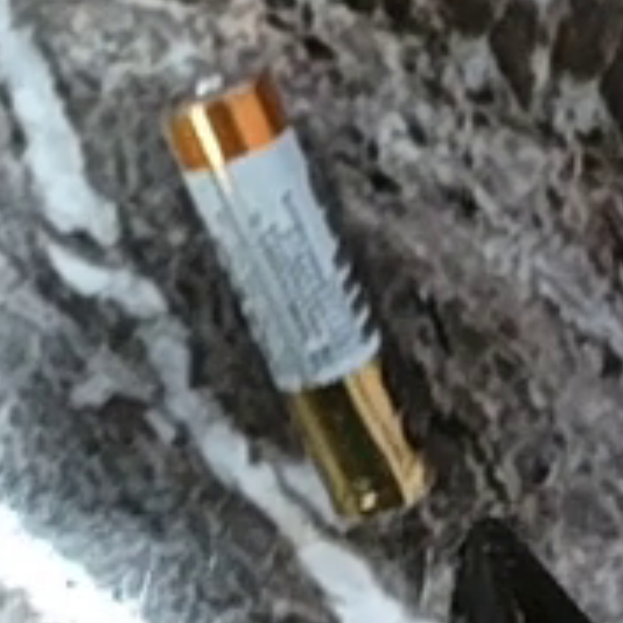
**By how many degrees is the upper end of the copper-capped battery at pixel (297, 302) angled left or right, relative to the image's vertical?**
23 deg left

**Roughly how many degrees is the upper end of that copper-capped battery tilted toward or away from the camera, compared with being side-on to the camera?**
20 deg toward the camera

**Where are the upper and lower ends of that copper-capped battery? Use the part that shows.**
(210, 92) and (385, 512)

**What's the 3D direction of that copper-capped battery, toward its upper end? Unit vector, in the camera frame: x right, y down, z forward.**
[-0.36, -0.87, -0.34]

